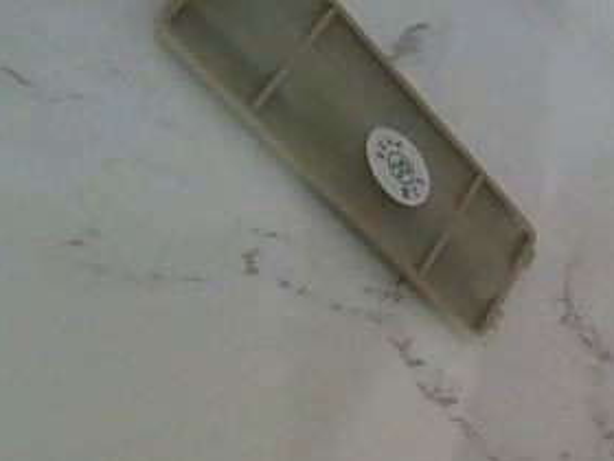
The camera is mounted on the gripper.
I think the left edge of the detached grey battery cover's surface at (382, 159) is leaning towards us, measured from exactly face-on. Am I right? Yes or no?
Yes.
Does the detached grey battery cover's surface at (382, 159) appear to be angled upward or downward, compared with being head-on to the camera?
Up.
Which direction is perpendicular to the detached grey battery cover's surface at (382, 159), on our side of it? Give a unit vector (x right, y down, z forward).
[0.49, -0.32, -0.81]
